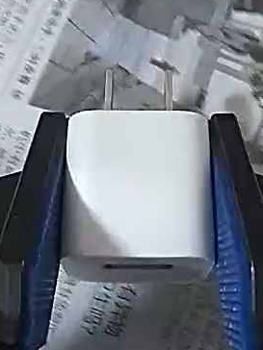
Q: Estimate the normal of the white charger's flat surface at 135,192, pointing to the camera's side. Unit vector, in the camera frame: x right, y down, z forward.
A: (-0.07, -0.25, -0.97)
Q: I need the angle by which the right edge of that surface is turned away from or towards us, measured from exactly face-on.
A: 4° towards us
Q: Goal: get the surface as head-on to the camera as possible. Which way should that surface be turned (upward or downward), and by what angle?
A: Turn it 13° downward
